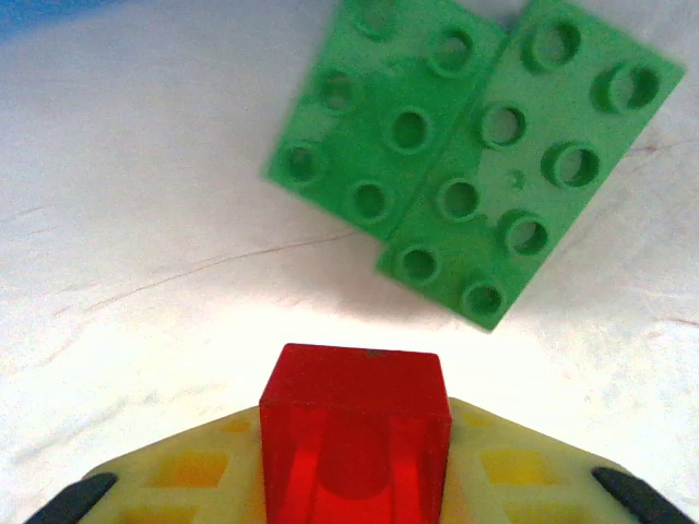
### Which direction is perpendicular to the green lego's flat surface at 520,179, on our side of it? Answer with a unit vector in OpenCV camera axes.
[-0.10, 0.31, -0.94]

